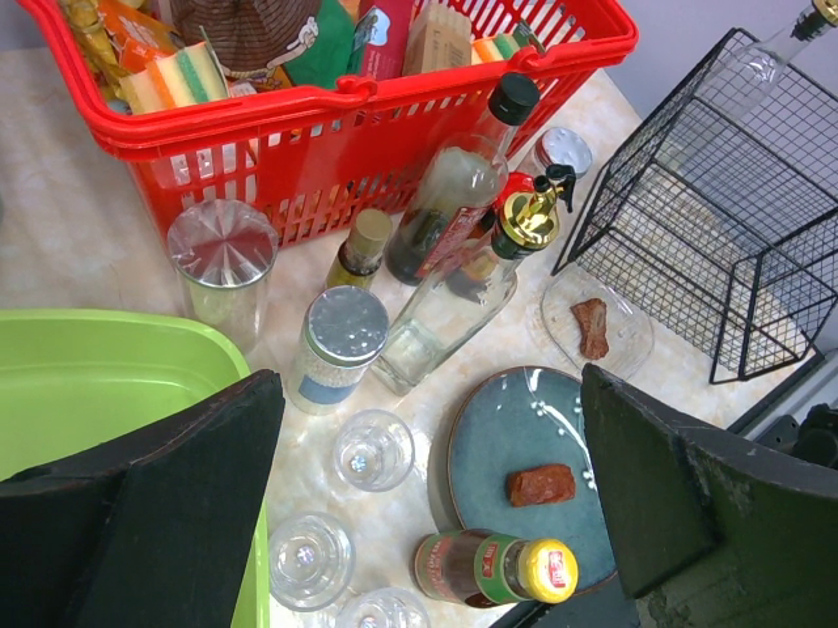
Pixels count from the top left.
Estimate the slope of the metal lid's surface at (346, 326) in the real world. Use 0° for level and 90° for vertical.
1 degree

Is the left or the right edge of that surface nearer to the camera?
left

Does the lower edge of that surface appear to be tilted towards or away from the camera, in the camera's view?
towards

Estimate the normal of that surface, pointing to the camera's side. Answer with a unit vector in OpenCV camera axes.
(0.31, -0.38, -0.87)

